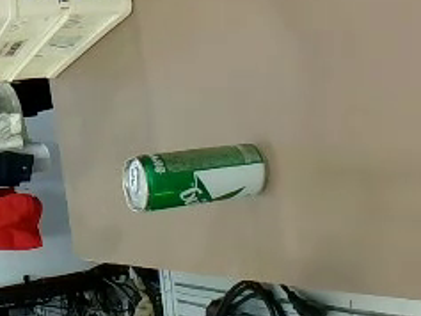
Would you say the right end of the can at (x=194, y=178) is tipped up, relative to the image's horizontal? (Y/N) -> Y
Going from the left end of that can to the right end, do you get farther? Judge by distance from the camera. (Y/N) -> Y
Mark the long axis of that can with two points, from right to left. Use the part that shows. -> (x=266, y=167) and (x=123, y=189)
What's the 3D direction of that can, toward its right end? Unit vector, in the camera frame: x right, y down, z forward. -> x=0.86, y=-0.13, z=0.49
